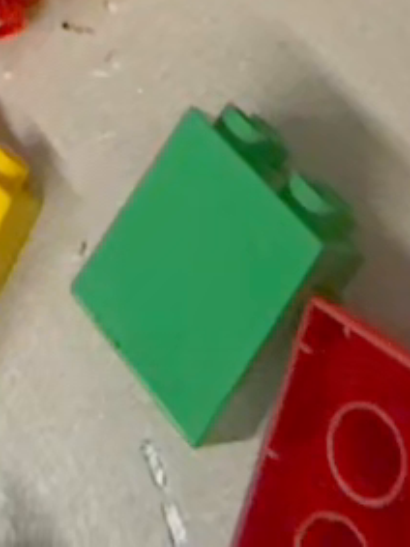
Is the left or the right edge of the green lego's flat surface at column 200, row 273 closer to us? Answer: The right edge.
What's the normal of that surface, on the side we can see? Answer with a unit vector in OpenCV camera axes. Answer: [-0.30, -0.02, -0.95]
